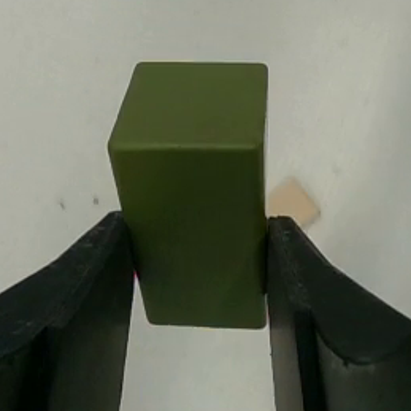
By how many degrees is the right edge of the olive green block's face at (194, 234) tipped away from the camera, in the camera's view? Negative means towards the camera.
-10
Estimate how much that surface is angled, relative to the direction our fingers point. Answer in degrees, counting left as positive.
5
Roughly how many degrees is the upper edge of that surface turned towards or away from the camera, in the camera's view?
towards by 46 degrees
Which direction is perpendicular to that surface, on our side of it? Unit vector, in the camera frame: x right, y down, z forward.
x=-0.11, y=0.68, z=-0.72
